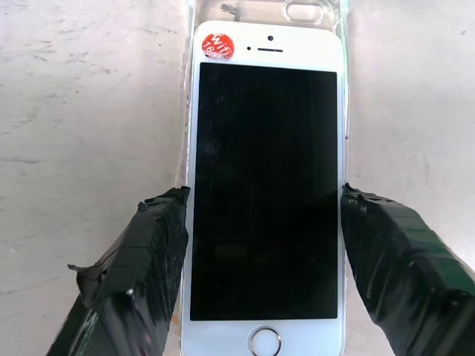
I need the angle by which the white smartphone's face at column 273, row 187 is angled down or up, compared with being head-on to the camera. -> up by 4°
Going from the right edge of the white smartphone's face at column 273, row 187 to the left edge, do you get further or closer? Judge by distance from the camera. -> closer
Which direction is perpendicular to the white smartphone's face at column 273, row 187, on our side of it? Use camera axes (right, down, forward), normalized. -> x=0.10, y=-0.10, z=-0.99
